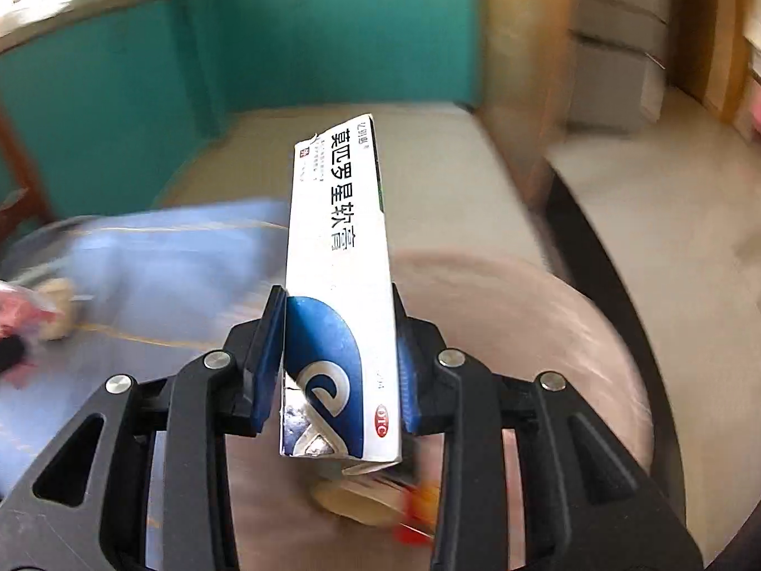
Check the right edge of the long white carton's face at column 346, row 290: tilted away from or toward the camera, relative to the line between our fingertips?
toward
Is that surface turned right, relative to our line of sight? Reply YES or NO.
NO
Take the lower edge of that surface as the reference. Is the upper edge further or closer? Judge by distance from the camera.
further
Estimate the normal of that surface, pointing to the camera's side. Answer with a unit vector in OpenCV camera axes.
x=-0.42, y=-0.32, z=-0.85
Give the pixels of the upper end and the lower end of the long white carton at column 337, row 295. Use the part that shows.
column 332, row 115 and column 342, row 472
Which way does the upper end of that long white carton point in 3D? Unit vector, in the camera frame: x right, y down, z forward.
x=-0.09, y=-0.92, z=0.38
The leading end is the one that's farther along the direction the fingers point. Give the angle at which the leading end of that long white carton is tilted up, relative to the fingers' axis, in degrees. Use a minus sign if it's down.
40
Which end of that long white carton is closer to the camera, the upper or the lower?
lower
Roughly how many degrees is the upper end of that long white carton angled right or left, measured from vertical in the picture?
2 deg left
